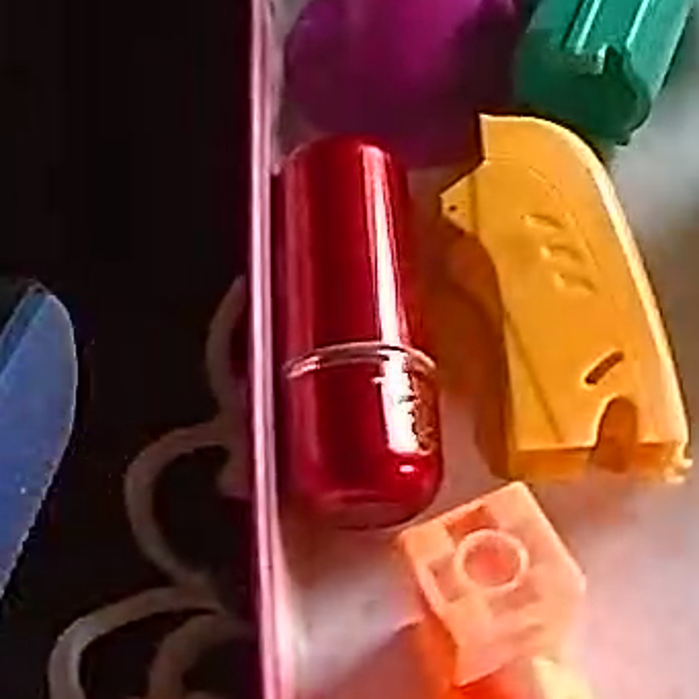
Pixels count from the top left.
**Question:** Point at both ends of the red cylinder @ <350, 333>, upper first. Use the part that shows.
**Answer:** <334, 136> and <368, 530>

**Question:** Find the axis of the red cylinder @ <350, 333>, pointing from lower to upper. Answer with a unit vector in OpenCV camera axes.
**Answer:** [-0.07, -0.89, 0.44]

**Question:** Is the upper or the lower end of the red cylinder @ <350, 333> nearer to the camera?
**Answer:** lower

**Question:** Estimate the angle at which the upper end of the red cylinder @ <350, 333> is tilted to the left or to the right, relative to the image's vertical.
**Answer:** left by 5°

